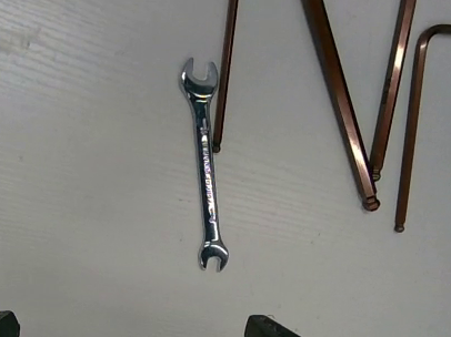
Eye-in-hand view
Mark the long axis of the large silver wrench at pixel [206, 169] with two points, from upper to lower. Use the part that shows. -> [197, 58] and [215, 271]
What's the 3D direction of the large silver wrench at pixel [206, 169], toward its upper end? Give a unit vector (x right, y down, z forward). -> [-0.09, -0.99, -0.06]
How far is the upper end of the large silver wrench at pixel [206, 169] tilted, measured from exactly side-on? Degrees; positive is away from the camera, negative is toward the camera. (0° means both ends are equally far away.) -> -3
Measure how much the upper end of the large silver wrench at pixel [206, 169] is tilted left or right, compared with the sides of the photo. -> Left by 5°.
